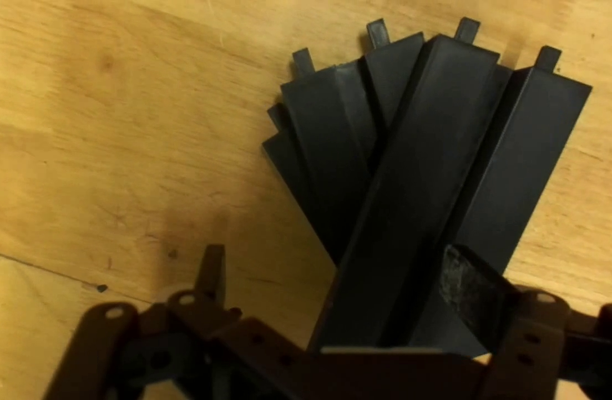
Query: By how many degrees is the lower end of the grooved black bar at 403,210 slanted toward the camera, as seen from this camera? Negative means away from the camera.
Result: -6
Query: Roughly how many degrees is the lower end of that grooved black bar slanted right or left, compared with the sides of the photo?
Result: 23° left
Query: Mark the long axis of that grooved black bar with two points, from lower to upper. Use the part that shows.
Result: 338,363 and 474,42
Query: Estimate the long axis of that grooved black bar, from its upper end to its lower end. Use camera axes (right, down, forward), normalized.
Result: x=-0.34, y=0.93, z=0.15
